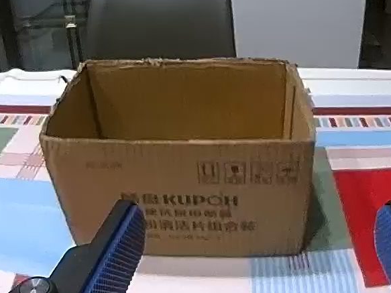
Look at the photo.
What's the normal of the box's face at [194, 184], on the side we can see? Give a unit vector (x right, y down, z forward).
[-0.08, 0.62, -0.78]

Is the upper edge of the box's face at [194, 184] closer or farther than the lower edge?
Closer

